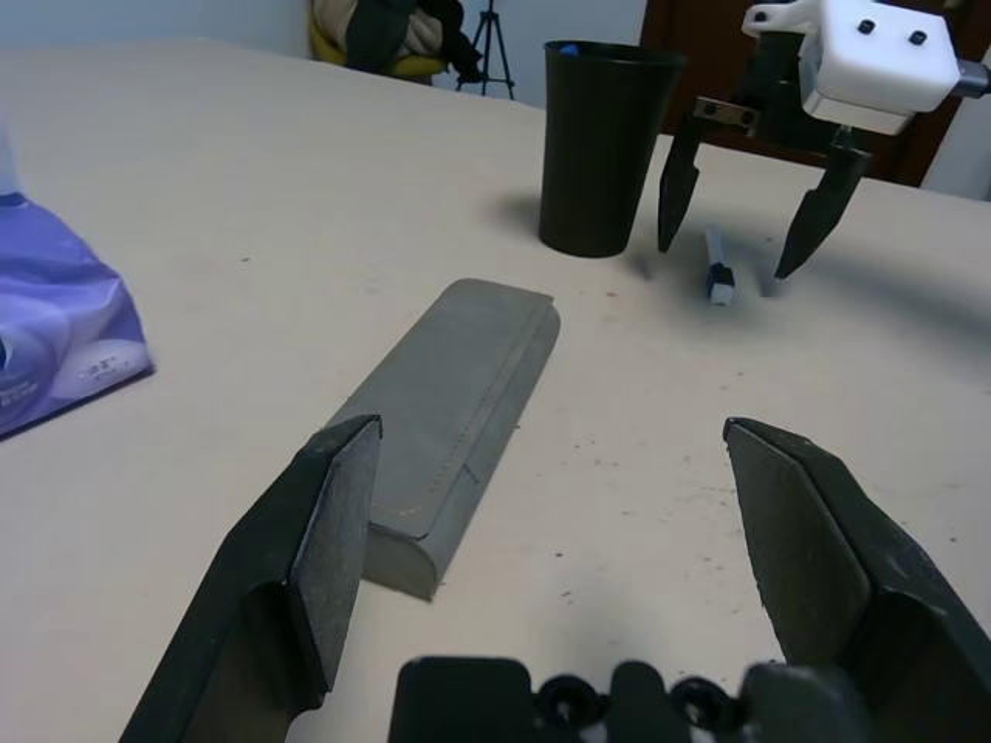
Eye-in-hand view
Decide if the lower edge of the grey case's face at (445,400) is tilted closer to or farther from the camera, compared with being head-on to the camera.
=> closer
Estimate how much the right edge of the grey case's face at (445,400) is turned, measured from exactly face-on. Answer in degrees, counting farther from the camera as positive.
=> 0
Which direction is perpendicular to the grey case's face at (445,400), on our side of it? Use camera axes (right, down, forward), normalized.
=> [0.05, -0.81, -0.58]
